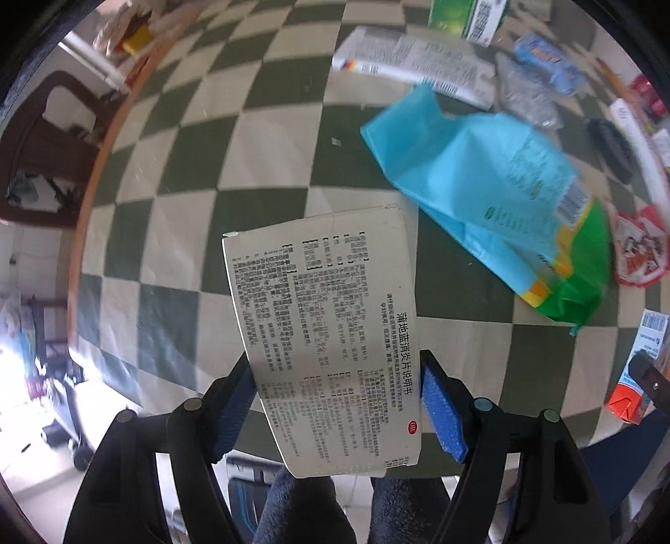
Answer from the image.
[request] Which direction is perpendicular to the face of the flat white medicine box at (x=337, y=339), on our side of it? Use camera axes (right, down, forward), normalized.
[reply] (-0.01, 0.06, -1.00)
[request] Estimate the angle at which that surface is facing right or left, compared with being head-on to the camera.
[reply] 0°
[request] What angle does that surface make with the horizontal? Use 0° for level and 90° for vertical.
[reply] 12°
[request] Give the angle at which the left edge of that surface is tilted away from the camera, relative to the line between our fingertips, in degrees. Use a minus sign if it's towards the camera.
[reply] 1
